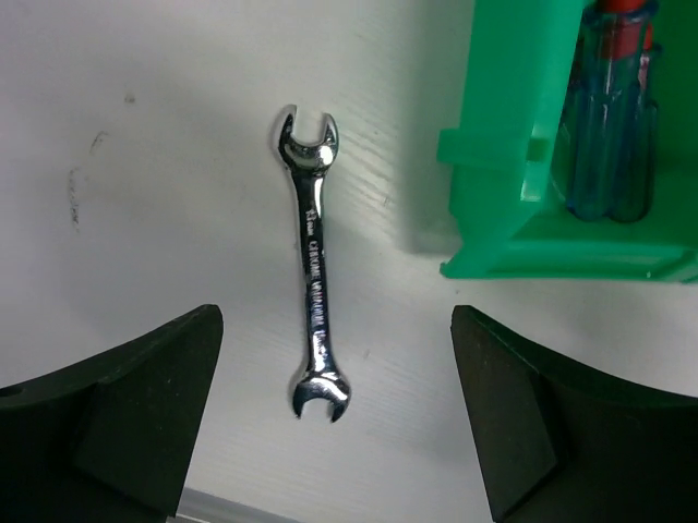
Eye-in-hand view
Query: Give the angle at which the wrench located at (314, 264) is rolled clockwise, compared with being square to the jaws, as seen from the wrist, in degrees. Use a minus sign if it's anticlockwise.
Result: -2
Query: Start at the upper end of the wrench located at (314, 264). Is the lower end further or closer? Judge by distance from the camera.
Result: Further
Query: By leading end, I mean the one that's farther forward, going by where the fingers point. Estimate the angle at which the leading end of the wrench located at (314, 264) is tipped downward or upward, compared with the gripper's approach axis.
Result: 55° upward
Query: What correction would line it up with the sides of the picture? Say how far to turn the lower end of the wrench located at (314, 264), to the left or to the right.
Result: Turn it 4° to the left
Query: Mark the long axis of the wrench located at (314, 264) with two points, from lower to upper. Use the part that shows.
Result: (324, 422) and (303, 105)
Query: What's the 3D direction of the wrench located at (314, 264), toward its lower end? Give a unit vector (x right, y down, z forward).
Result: x=0.04, y=0.96, z=0.26
